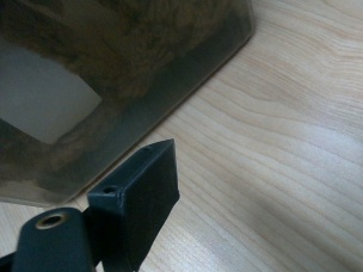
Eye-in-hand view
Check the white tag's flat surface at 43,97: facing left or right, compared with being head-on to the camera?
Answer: right
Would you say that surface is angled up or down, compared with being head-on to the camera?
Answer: down
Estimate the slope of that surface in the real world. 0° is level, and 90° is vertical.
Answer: 86 degrees
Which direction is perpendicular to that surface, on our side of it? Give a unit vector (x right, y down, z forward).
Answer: x=0.54, y=0.56, z=-0.63
